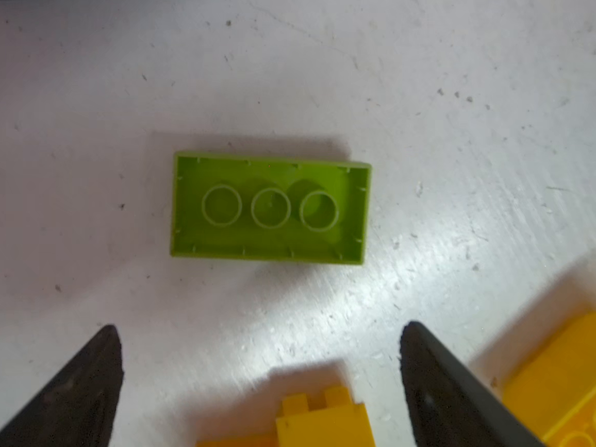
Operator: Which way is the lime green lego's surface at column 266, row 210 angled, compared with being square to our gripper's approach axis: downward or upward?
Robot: Up
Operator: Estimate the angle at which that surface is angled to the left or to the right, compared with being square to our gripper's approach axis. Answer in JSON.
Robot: {"direction": "right", "degrees": 3}
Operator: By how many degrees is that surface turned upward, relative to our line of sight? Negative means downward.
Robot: -15
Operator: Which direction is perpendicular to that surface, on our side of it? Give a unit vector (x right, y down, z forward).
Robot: [0.18, 0.28, -0.94]
